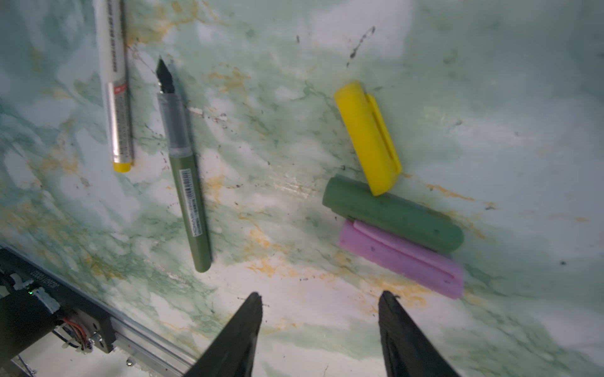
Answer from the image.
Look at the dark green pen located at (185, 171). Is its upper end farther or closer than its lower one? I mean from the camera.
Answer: closer
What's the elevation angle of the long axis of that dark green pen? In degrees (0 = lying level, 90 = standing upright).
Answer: 0 deg
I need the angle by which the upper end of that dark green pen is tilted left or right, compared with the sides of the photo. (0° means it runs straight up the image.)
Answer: 12 deg left
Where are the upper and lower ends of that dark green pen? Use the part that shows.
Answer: (161, 58) and (205, 271)
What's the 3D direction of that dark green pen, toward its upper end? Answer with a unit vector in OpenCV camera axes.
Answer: (0.01, -0.91, -0.41)
